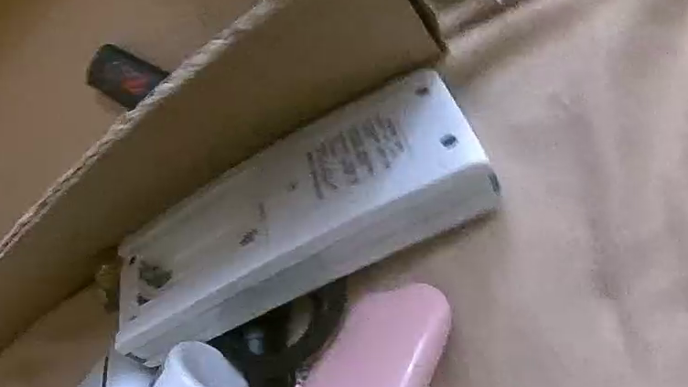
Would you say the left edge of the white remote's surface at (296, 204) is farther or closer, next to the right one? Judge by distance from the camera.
Farther
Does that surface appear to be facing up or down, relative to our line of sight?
Up
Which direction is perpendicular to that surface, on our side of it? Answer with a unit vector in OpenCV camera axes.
(-0.43, -0.44, -0.79)
